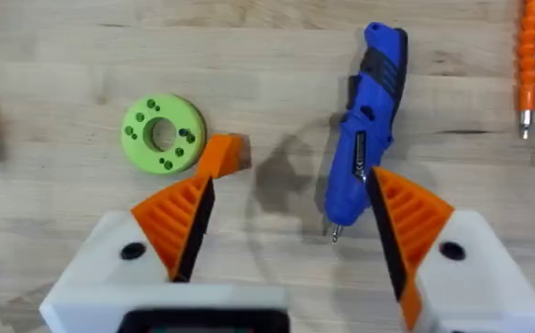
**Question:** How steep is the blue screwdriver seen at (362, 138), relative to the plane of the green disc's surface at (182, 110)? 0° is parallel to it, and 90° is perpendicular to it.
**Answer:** 3 degrees.

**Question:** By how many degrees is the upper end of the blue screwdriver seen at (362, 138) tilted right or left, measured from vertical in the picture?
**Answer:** Right by 16 degrees.

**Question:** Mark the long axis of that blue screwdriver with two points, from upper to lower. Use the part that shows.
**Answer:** (394, 26) and (332, 242)

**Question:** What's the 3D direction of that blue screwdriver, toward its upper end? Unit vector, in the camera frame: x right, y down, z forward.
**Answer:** (0.27, -0.96, -0.04)

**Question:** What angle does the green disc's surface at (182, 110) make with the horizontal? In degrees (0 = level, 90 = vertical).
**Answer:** 0 degrees.

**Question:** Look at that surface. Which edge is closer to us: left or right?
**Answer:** Right.

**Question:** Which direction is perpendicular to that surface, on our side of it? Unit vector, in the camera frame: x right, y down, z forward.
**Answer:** (-0.12, 0.06, -0.99)

